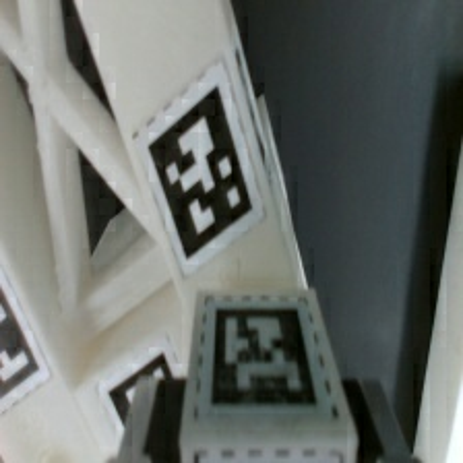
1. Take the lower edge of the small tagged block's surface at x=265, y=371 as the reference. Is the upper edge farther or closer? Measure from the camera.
Farther
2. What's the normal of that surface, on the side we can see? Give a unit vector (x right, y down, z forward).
x=0.01, y=-0.92, z=-0.39
